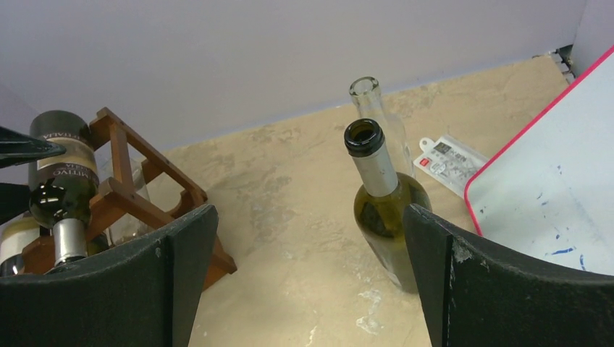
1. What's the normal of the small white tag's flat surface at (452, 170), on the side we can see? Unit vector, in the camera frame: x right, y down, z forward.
x=-0.39, y=-0.58, z=-0.71
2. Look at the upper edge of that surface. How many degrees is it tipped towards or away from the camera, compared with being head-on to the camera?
36 degrees away from the camera
